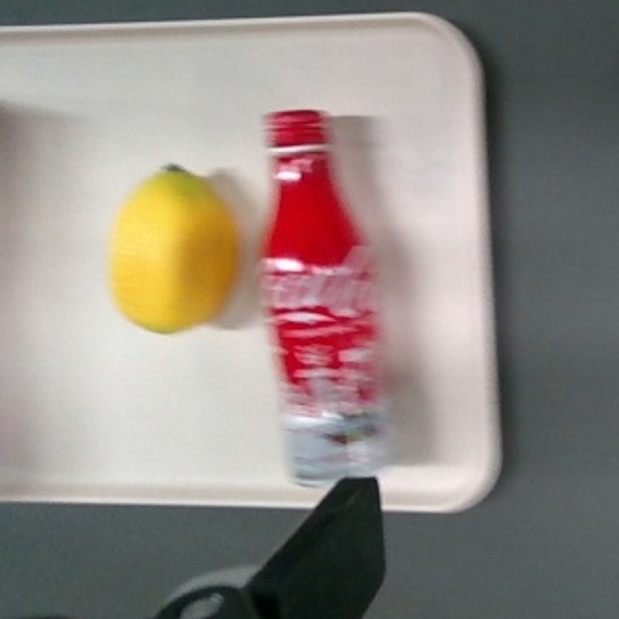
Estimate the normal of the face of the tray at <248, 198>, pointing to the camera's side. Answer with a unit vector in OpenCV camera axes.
(-0.45, 0.19, -0.87)
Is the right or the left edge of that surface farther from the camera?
The left edge.
